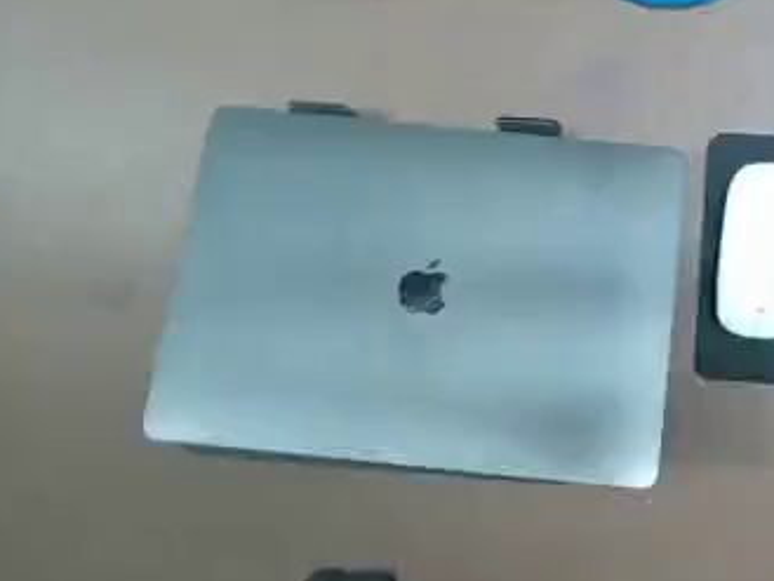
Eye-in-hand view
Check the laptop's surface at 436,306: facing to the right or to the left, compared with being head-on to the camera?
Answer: left
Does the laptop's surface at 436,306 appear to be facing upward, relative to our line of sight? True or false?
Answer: true
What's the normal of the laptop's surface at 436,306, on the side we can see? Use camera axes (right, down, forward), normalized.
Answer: (-0.26, -0.23, -0.94)
